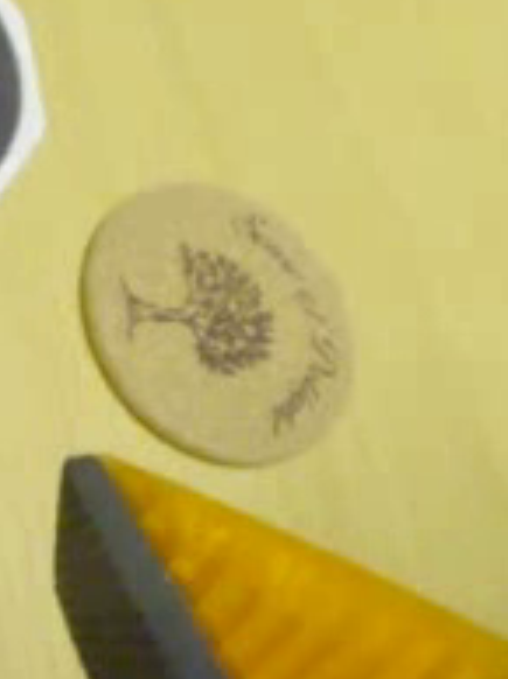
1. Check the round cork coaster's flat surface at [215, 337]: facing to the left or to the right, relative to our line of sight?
to the right
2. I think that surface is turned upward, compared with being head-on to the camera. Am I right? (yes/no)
yes
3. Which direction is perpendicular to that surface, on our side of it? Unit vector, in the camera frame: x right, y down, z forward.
(0.63, -0.37, -0.68)
